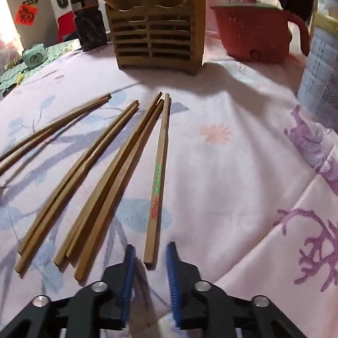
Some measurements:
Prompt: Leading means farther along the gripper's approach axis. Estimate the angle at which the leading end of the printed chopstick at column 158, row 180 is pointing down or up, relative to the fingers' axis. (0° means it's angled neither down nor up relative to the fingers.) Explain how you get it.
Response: Ends: upper column 168, row 93; lower column 148, row 267
Axis, lower to upper (right, down, forward): x=0.06, y=-0.77, z=0.63
Fingers: x=-0.09, y=-0.09, z=0.99
Result: 46° up

